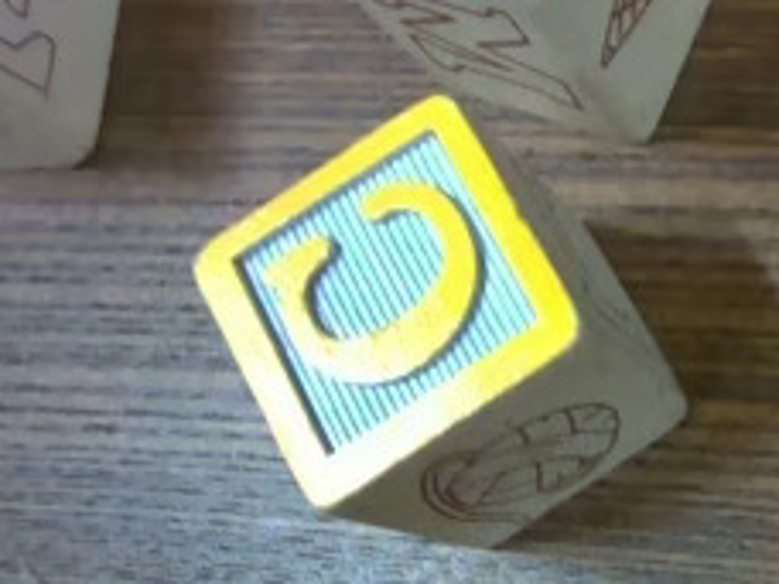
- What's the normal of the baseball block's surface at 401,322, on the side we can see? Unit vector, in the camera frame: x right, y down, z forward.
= (-0.54, -0.32, -0.78)
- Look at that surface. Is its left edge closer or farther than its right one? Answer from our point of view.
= farther
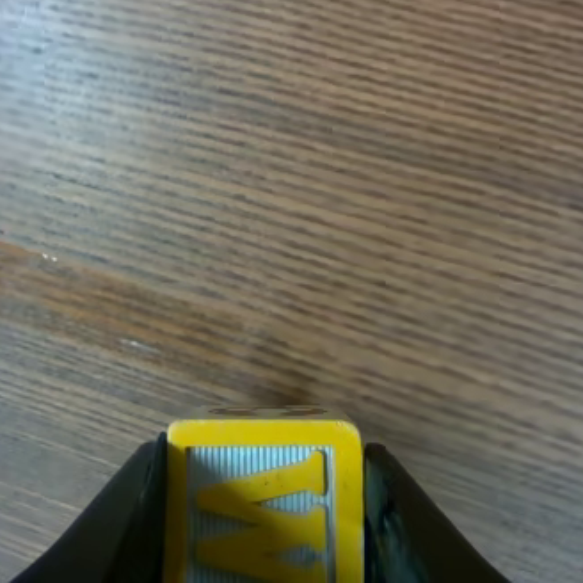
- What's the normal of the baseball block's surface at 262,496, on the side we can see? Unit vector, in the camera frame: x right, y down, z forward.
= (-0.01, -0.02, -1.00)
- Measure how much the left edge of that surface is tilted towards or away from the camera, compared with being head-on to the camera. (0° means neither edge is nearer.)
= 3 deg away
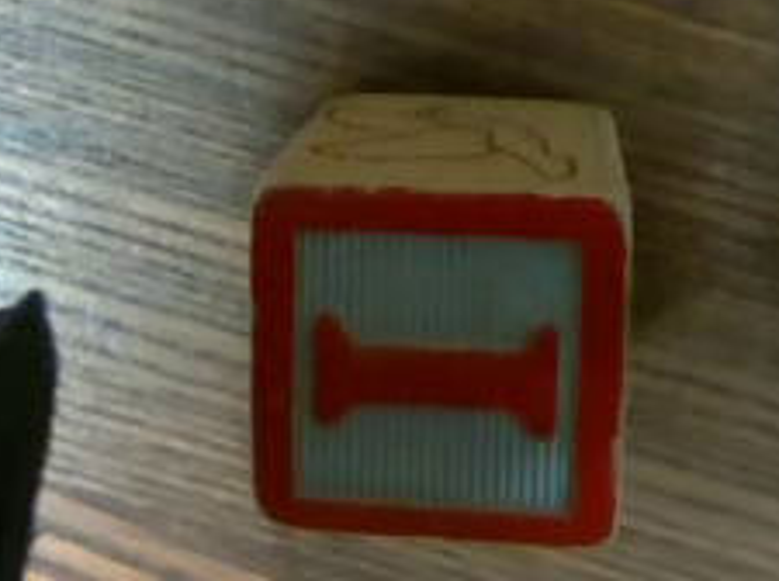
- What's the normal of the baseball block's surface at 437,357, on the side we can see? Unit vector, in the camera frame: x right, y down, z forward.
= (-0.13, 0.36, -0.92)
